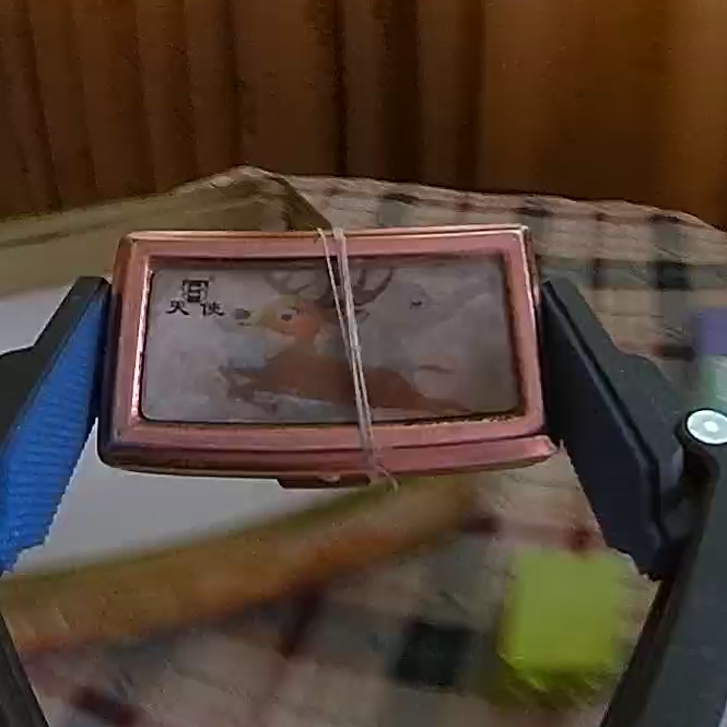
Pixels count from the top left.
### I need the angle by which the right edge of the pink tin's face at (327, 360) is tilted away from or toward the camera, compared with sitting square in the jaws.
Toward by 1°.

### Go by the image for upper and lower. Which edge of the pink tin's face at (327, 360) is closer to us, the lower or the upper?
Lower.

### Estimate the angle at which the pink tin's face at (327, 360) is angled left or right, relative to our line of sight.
0°.

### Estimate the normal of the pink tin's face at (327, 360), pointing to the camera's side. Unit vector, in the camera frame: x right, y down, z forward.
(0.04, -0.30, -0.95)

